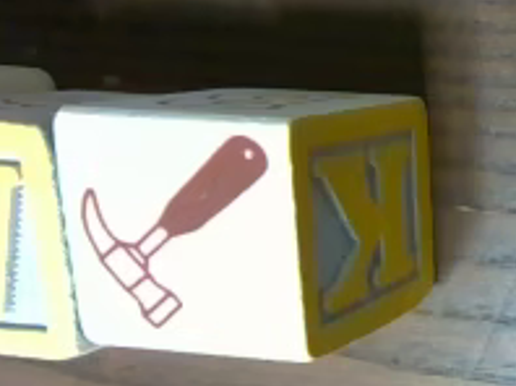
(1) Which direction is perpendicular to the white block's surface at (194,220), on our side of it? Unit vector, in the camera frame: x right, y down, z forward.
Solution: x=-0.59, y=0.16, z=-0.79
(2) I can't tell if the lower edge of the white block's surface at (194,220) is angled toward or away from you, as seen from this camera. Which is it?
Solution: away
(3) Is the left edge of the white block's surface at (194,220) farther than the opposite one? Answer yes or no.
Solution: yes
